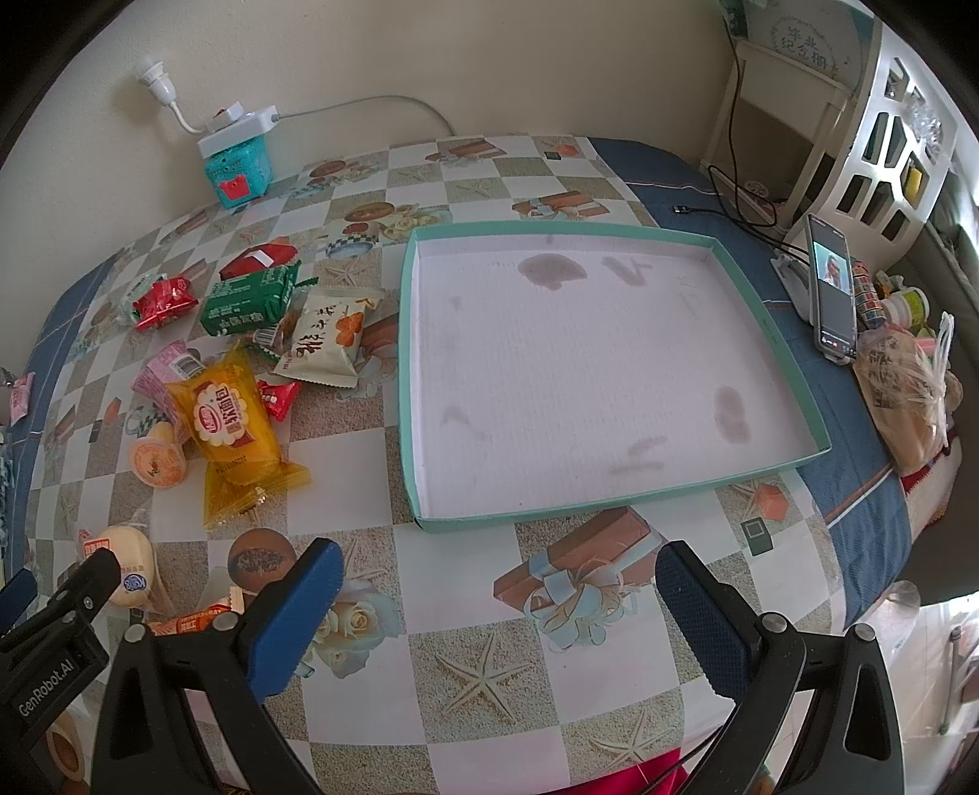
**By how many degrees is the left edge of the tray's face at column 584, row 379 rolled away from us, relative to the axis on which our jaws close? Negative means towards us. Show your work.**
Normal (right, down, forward): [0.02, -0.50, -0.86]
Line between the fingertips: [1.00, 0.00, -0.01]
Result: -2

